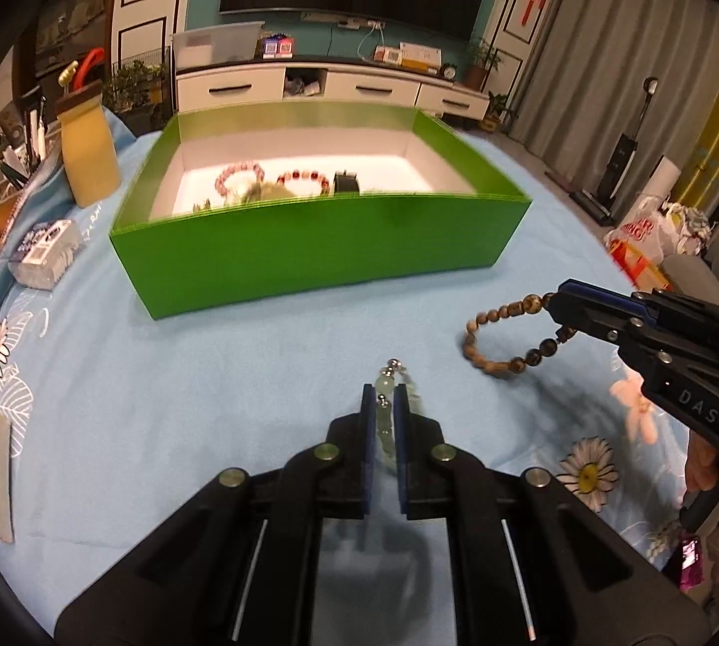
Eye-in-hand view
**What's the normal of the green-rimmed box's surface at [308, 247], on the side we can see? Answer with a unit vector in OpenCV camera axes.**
(0.31, 0.80, -0.50)

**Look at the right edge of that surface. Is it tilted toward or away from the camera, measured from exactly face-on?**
away from the camera

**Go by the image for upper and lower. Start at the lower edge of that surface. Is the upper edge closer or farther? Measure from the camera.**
closer

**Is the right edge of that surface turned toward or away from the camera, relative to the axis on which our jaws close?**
away from the camera

